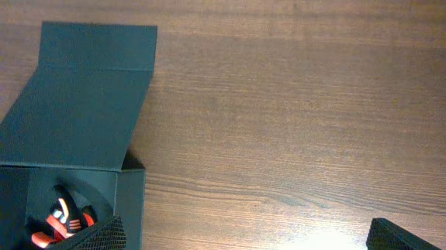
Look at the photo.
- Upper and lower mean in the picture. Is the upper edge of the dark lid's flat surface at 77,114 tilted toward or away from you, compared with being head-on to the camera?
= away
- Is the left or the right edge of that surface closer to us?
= right
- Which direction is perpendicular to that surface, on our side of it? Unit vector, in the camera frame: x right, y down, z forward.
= x=-0.08, y=-0.55, z=-0.83
